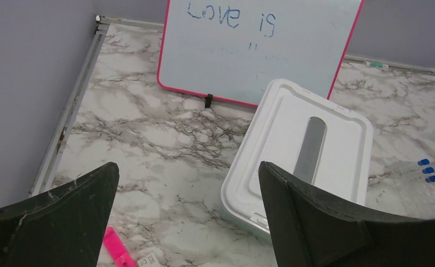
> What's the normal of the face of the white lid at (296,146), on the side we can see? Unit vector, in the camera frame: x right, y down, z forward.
[0.21, -0.49, -0.85]
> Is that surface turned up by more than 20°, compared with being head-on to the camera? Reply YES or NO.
YES
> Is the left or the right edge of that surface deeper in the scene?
Right
